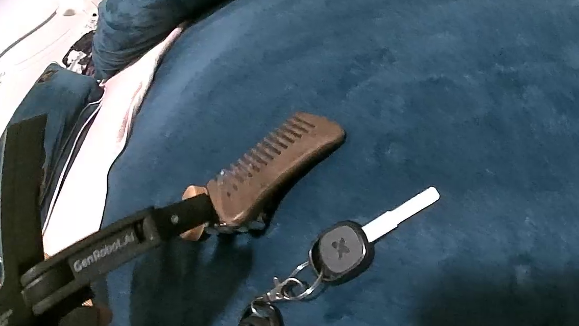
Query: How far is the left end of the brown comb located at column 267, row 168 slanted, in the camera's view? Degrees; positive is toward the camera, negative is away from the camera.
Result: 8
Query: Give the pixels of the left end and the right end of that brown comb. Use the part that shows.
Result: column 205, row 226 and column 333, row 115
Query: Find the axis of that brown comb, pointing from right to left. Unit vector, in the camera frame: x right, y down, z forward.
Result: [-0.75, 0.63, -0.19]
